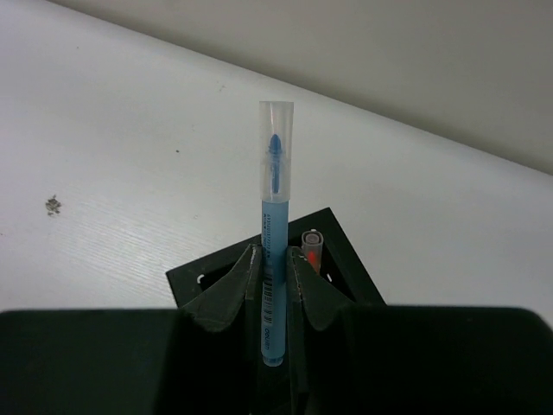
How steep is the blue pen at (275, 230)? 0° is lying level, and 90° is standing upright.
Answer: 32 deg
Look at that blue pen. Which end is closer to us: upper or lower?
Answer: upper
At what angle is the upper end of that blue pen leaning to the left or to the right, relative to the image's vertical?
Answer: right by 1 deg
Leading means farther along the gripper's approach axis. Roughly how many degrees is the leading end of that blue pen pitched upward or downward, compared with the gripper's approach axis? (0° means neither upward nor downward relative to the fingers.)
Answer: up by 47 deg
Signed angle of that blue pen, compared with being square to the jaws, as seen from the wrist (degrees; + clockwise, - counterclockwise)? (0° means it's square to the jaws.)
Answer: 2
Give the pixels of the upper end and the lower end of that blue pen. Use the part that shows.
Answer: (277, 101) and (272, 366)
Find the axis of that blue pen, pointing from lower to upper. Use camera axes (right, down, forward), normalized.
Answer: [0.02, -0.99, -0.10]
